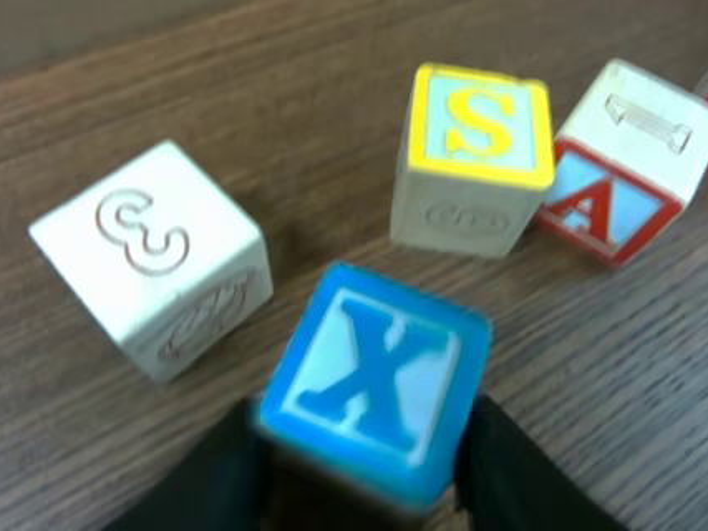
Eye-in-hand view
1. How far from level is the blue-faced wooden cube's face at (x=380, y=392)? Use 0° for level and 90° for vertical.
3°
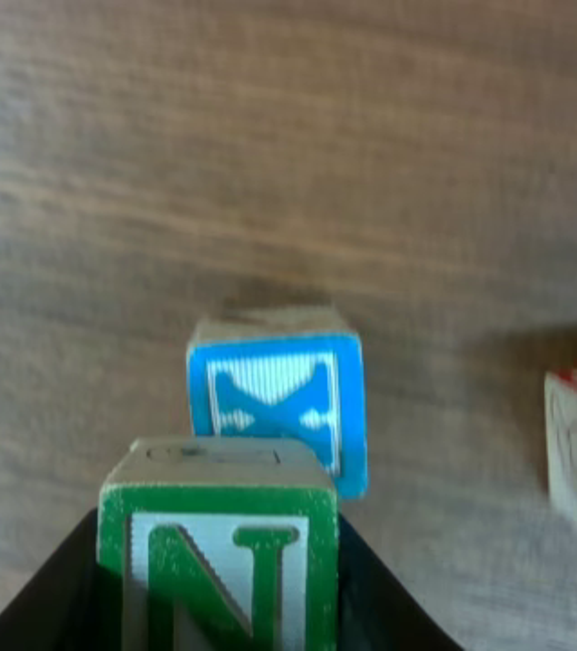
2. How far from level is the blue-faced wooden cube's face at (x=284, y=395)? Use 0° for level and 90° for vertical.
2°
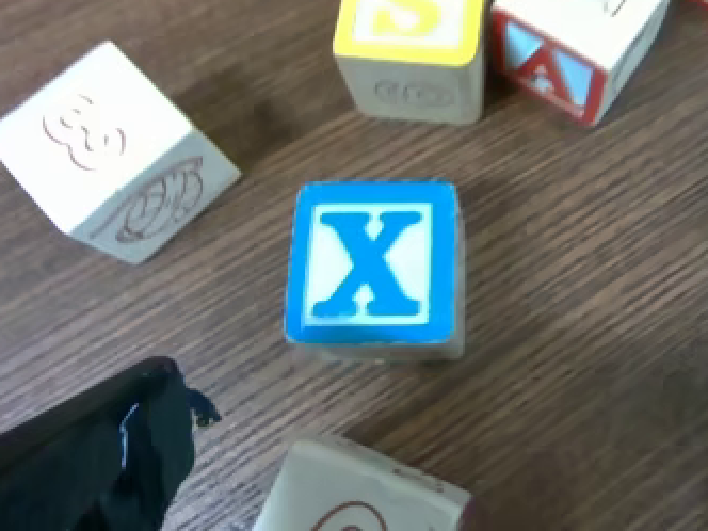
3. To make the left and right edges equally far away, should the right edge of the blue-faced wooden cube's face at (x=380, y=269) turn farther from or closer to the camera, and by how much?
turn it farther from the camera by 11°
